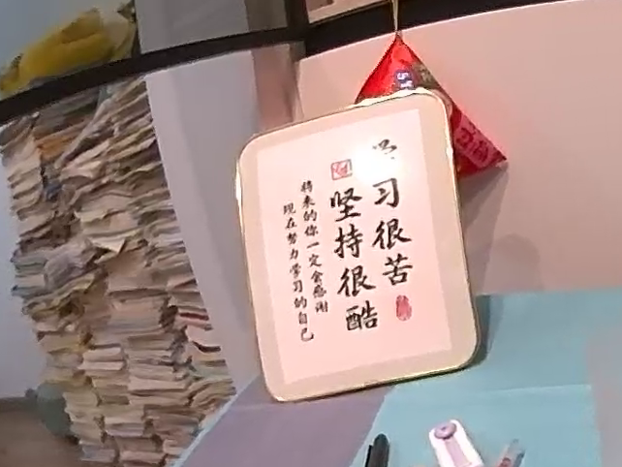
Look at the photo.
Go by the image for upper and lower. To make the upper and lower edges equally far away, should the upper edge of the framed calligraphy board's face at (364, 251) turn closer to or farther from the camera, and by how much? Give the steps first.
Normal (right, down, forward): [-0.35, -0.16, -0.92]
Result: turn it 8° closer to the camera
